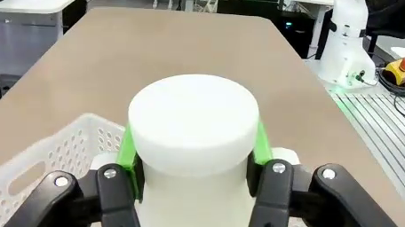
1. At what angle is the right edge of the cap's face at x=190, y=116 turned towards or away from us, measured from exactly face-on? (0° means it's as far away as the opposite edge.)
0 degrees
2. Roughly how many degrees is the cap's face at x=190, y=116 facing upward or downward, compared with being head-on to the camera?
53 degrees up
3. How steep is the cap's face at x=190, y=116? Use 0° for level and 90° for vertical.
6 degrees
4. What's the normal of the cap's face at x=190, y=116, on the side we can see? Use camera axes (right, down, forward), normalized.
(0.02, -0.80, -0.59)
